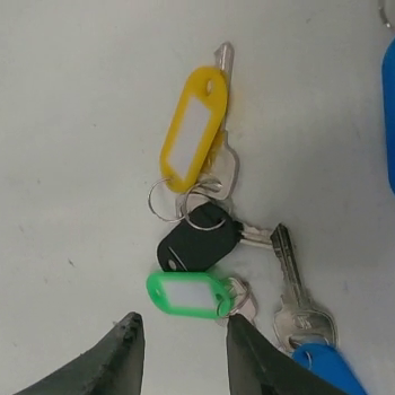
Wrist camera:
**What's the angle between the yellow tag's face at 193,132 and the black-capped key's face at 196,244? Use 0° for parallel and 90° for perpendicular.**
13 degrees

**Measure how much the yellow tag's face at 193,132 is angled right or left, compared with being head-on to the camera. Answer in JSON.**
{"direction": "left", "degrees": 45}

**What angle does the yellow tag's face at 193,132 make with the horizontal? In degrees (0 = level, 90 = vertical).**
8 degrees

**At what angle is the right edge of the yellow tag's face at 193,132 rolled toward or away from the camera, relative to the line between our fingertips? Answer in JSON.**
{"direction": "toward", "degrees": 45}

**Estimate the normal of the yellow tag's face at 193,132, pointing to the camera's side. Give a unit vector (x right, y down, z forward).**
x=-0.70, y=0.13, z=-0.70

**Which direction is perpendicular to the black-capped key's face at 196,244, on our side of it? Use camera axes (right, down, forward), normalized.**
x=-0.58, y=0.31, z=-0.75

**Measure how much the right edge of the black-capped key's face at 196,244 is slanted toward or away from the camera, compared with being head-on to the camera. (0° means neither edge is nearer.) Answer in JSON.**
{"direction": "toward", "degrees": 39}

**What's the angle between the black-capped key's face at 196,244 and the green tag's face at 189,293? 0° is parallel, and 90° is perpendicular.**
1 degree

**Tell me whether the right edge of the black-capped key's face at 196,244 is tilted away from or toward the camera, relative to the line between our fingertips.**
toward

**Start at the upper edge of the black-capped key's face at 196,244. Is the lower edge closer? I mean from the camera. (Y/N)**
N

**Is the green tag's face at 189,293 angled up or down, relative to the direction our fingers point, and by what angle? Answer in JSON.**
{"direction": "up", "degrees": 17}

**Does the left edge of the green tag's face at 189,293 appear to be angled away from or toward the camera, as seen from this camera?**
away

